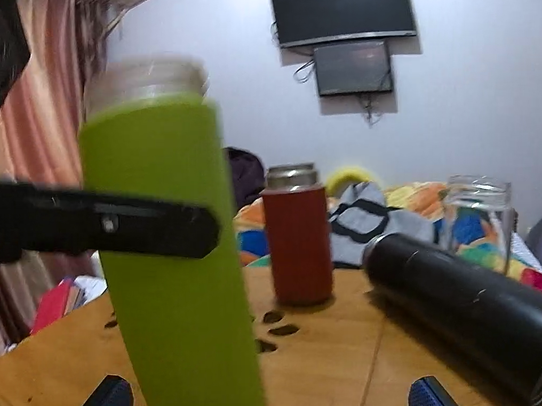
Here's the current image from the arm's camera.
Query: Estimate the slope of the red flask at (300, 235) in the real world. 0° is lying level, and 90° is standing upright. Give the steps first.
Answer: Ends: upper (290, 163); lower (309, 307)
Axis, lower to upper (right, down, forward): x=-0.15, y=-0.98, z=-0.13
Up: x=-0.10, y=-0.98, z=-0.15
Result: 87 degrees
